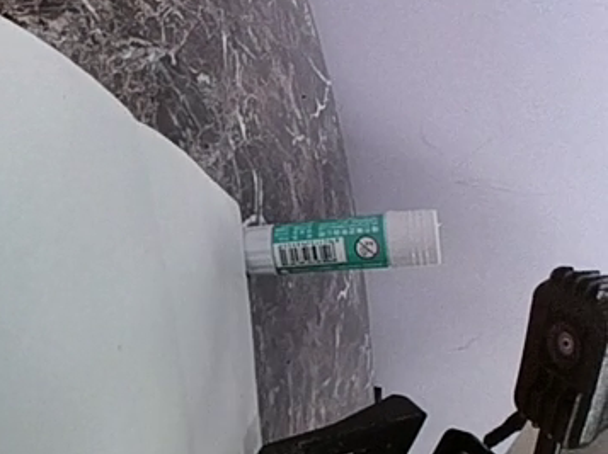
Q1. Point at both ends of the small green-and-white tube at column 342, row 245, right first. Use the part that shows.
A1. column 438, row 237 and column 246, row 254

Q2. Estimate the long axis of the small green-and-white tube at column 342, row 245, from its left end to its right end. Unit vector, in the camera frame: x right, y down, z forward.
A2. x=0.98, y=-0.12, z=-0.19

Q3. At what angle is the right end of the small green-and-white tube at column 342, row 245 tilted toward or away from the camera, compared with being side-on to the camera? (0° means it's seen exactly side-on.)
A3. Toward by 8°.

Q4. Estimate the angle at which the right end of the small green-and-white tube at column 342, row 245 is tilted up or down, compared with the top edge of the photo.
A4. Up by 5°.

